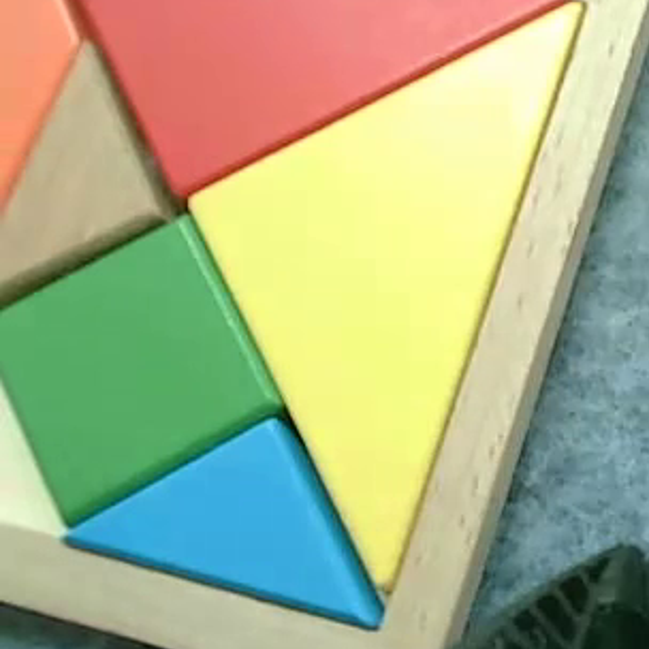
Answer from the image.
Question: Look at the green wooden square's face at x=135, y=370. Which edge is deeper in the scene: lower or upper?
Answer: The upper edge.

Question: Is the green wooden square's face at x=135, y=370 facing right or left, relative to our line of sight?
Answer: Left.

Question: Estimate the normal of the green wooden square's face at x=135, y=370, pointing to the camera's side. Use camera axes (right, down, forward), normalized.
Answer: (-0.36, -0.27, -0.89)

